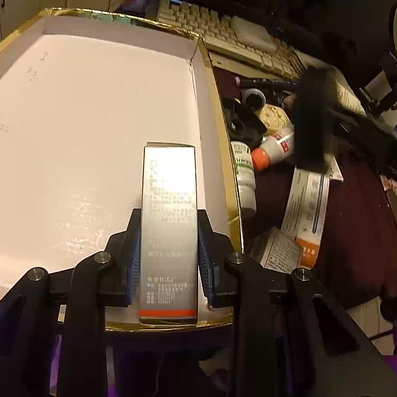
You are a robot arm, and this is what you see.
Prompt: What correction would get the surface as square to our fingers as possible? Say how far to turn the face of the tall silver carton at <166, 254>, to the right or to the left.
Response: turn it 4° to the left

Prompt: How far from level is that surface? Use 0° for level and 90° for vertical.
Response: 16°

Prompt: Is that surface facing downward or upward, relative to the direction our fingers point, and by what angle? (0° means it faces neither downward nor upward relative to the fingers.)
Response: 40° upward

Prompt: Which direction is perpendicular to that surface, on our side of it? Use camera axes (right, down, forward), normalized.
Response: [0.19, -0.28, -0.94]

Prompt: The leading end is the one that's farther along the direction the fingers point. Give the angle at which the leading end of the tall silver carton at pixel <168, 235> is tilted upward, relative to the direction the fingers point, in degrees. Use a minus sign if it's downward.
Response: 51

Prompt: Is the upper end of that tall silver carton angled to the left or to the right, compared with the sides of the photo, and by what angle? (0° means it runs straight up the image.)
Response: 0°

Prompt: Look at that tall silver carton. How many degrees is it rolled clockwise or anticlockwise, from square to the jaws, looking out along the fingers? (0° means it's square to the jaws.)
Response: 0°

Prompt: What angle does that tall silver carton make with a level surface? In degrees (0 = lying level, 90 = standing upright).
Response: 9°

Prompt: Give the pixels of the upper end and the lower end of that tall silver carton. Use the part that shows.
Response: <168, 143> and <168, 325>

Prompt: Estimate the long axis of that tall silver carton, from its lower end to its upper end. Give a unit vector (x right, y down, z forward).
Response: [-0.05, -0.96, 0.26]

